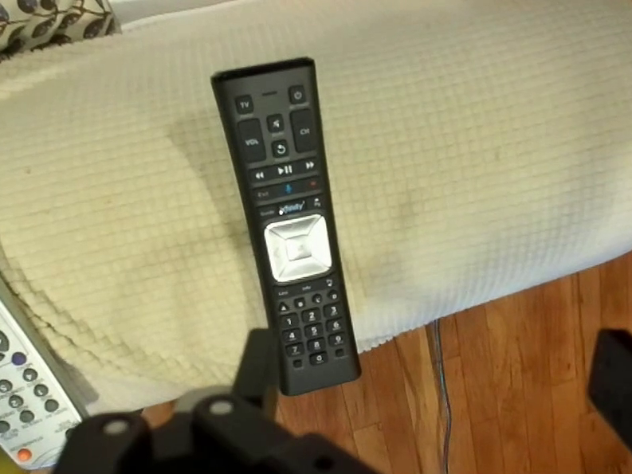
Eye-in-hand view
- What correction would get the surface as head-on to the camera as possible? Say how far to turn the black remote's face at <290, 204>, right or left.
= Turn it 10° left
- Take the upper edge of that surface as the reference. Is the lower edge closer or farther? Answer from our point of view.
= Farther
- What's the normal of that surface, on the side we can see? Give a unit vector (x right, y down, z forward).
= [0.21, 0.26, -0.94]
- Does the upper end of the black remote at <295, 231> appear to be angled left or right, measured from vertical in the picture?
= Left
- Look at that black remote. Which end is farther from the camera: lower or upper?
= Lower
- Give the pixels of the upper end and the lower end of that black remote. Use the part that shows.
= <261, 64> and <327, 388>
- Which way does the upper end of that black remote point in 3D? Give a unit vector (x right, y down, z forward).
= [-0.18, -0.94, -0.29]
